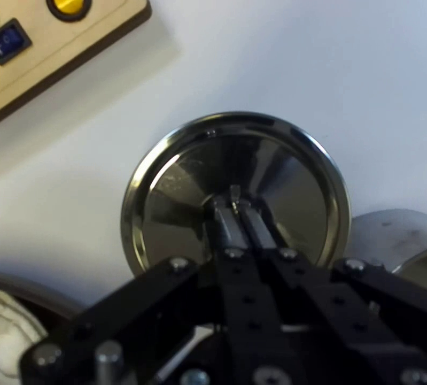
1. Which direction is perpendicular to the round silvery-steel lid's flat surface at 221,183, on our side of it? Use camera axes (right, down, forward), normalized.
[0.09, 0.20, -0.97]
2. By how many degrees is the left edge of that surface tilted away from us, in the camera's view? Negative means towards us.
-6
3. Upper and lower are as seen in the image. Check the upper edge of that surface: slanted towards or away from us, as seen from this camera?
Towards us.
